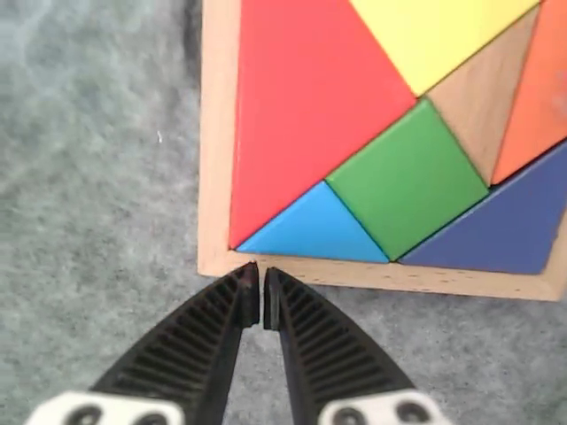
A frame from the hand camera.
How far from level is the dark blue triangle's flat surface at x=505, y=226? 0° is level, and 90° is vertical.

3°

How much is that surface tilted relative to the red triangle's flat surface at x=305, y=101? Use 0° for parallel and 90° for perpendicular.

3°

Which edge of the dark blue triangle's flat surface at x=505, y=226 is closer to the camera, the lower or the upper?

upper

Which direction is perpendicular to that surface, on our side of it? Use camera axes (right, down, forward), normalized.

(0.06, 0.31, -0.95)

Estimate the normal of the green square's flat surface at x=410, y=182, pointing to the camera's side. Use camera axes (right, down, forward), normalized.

(0.04, 0.30, -0.95)

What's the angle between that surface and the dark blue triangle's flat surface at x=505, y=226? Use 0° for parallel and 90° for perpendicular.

1°

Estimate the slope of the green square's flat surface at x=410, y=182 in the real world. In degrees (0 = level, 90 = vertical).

2°

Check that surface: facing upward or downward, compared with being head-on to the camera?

down

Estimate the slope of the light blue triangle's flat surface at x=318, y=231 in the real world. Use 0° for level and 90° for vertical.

3°

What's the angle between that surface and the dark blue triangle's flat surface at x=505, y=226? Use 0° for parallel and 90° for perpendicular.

2°

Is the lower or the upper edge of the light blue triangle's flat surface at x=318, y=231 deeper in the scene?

lower

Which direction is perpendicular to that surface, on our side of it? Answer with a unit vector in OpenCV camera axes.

(0.02, 0.32, -0.95)

